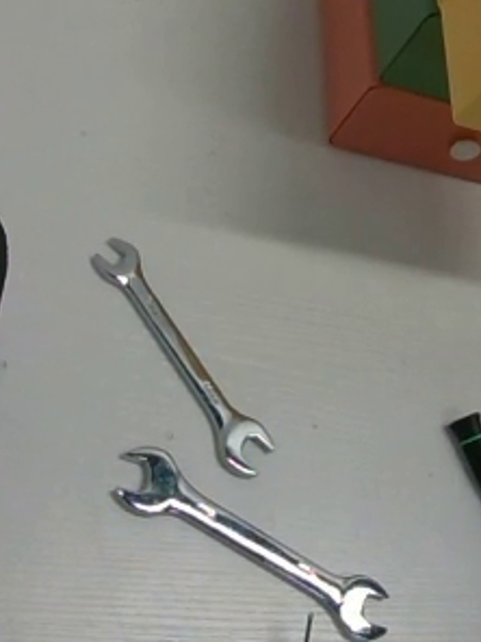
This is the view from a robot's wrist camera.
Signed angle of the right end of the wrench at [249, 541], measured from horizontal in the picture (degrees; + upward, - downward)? -31
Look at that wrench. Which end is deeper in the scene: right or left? The right end
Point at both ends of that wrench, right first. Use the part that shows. [389, 624] and [118, 462]
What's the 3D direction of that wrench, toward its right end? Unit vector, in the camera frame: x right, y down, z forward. [0.84, 0.52, 0.13]
